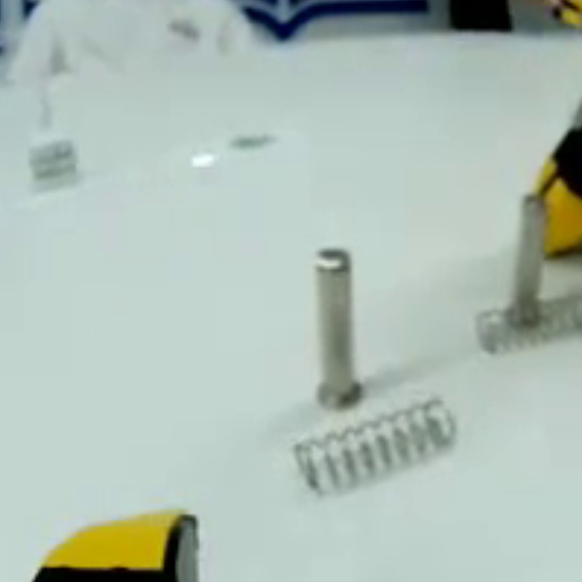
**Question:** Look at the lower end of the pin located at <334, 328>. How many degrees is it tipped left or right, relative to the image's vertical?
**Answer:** 2 degrees right

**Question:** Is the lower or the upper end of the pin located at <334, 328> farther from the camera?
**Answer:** the lower end

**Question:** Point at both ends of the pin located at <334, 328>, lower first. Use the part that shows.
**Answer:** <338, 407> and <332, 249>

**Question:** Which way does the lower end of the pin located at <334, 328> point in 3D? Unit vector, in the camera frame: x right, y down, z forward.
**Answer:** x=0.05, y=0.86, z=0.50

